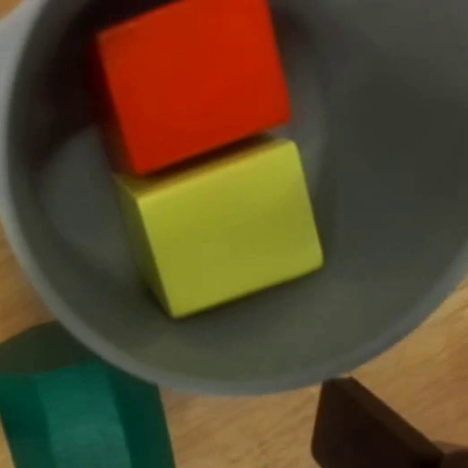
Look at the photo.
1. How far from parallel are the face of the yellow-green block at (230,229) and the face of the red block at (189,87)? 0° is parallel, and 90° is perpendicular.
4 degrees.
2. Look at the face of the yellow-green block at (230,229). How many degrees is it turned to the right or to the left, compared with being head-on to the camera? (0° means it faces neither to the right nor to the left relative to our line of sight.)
18 degrees right.
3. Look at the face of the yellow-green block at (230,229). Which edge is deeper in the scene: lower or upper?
Lower.
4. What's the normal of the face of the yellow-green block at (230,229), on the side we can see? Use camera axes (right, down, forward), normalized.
(0.30, 0.20, -0.93)
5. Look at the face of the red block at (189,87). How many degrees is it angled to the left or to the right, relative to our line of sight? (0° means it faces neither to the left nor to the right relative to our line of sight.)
12 degrees right.
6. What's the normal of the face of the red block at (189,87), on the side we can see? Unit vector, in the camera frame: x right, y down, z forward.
(0.28, 0.15, -0.95)
